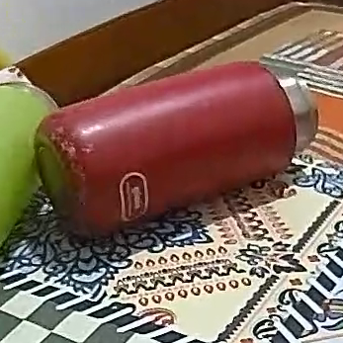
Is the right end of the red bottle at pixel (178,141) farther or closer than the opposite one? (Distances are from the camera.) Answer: Farther
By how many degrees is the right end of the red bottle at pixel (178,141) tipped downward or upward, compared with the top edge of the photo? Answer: 19° upward
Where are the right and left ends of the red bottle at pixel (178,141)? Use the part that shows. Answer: (313,100) and (45,191)
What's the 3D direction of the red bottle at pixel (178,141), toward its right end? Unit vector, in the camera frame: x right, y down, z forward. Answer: x=0.86, y=-0.33, z=0.39
